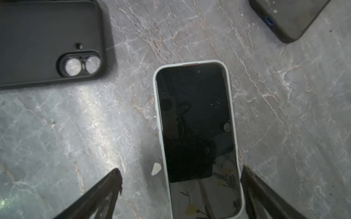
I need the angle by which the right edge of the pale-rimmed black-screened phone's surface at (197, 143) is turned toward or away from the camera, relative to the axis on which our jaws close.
away by 6°
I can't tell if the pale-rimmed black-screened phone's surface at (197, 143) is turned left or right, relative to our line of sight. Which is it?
right
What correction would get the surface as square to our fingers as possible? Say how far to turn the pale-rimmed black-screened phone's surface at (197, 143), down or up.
turn it down by 24°
